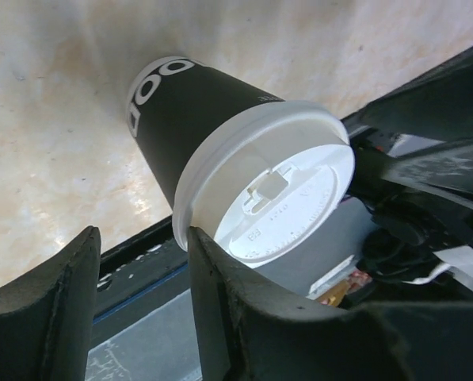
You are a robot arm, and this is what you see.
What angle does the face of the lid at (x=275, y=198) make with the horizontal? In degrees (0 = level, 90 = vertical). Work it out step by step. Normal (right, down, forward): x=0.56, y=0.60, z=-0.57
Up: x=0.64, y=0.58, z=-0.50
Result: 6°
